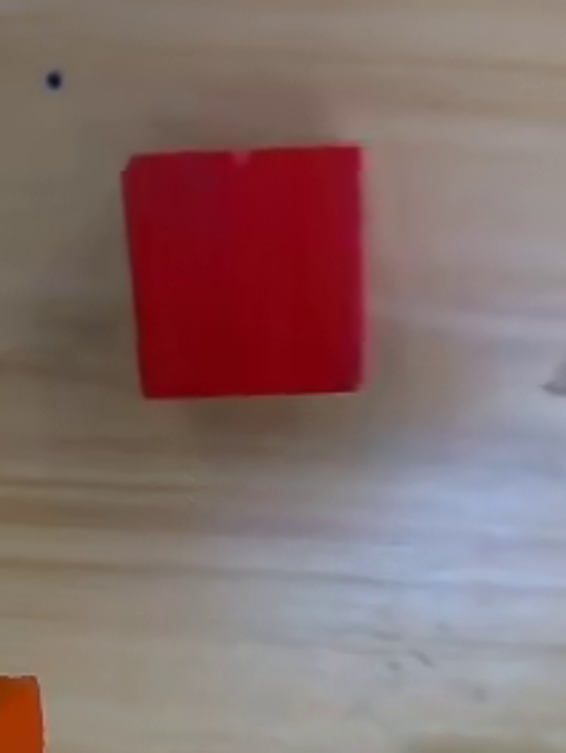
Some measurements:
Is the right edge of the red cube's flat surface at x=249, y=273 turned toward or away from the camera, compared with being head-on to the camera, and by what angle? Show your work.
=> Normal (right, down, forward): [-0.01, 0.17, -0.98]
Result: 2 degrees toward
